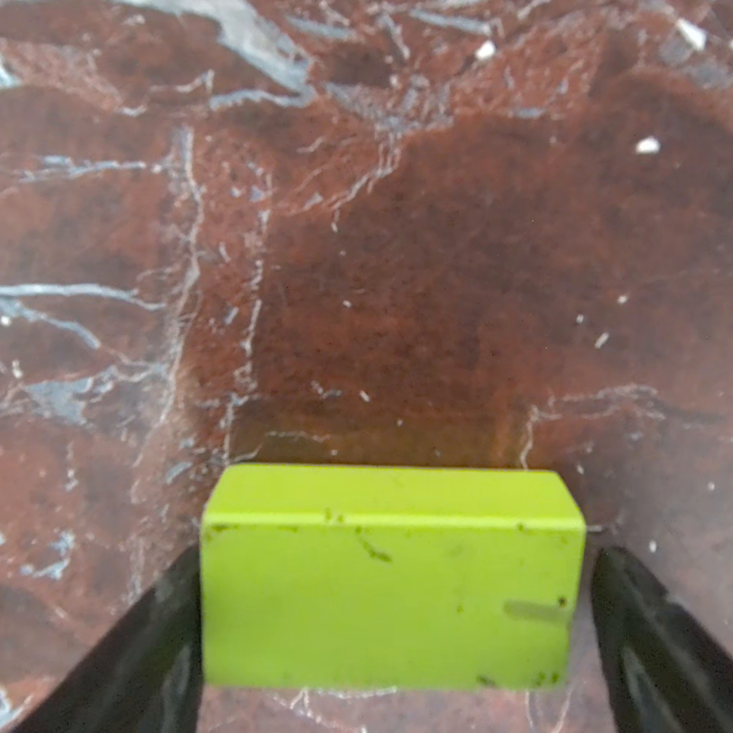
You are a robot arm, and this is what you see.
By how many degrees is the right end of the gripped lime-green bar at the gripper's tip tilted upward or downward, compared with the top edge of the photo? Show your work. Ends: right <594, 593>; left <193, 577>
Result: 2° down
